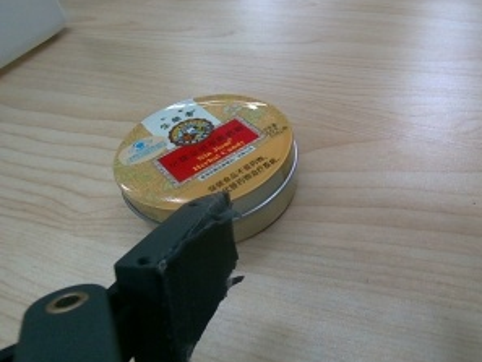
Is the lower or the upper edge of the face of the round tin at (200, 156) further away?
Upper.
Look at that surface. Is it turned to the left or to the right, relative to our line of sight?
Left.
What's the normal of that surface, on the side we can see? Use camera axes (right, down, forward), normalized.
[-0.21, -0.69, -0.70]
